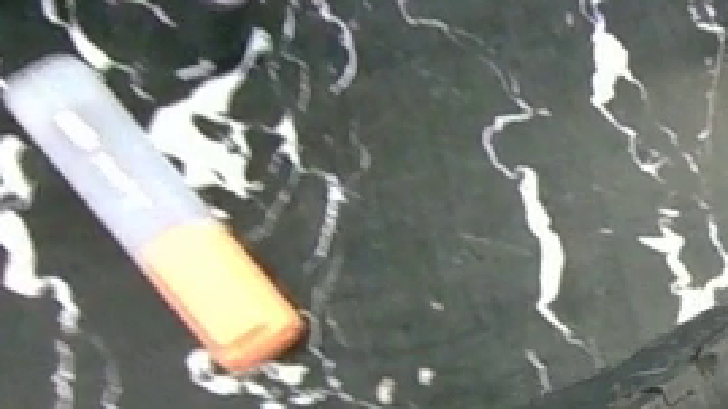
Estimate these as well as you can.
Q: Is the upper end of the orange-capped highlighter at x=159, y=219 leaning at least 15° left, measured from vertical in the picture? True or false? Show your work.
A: Ends: upper x=33, y=65; lower x=273, y=358
Result: True
